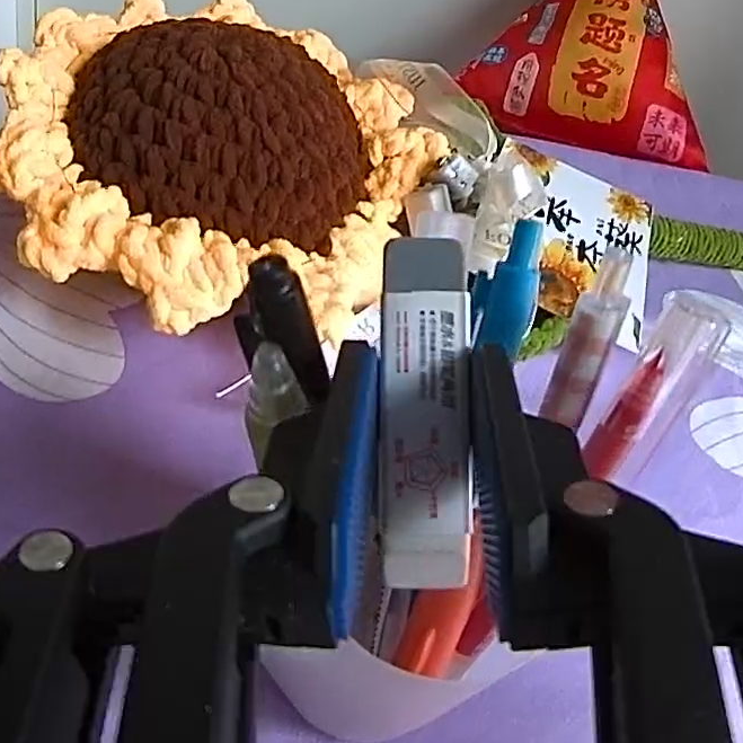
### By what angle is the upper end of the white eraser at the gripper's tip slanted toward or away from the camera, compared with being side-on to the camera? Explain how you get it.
Ends: upper x=424, y=239; lower x=426, y=588
Axis, lower to upper (right, down, forward): x=0.02, y=-0.97, z=0.25
Result: 12 degrees away.

